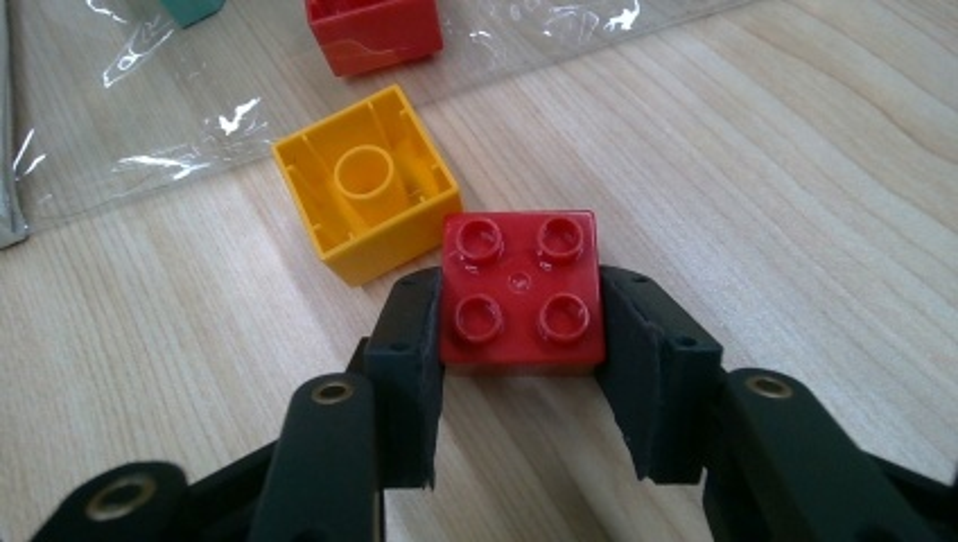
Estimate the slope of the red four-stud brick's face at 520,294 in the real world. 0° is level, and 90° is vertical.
4°
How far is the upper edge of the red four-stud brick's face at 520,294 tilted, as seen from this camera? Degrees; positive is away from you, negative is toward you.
13
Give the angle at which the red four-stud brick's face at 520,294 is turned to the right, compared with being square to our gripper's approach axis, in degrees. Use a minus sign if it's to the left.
-3
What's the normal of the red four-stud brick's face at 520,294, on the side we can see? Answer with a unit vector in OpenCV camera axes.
[-0.03, -0.27, -0.96]
